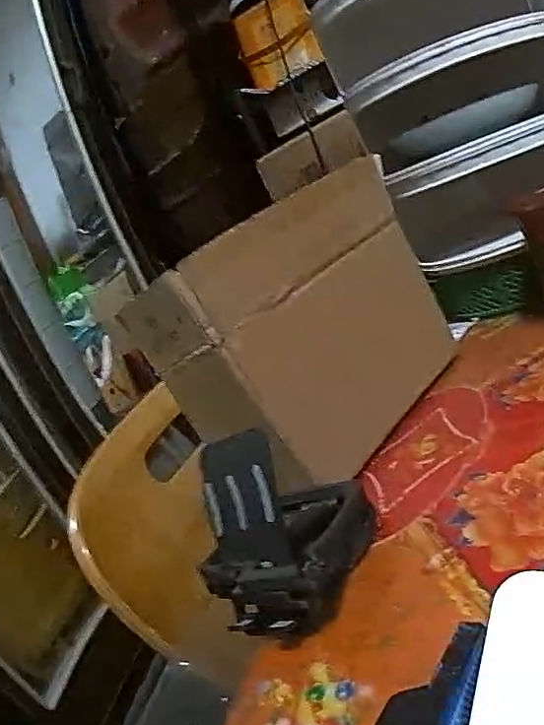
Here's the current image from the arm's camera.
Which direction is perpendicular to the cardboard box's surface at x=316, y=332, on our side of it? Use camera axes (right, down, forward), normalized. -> x=0.54, y=-0.15, z=-0.83
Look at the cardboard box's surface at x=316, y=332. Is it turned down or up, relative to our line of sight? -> Up.
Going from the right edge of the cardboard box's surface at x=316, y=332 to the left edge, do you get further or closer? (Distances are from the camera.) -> Closer.
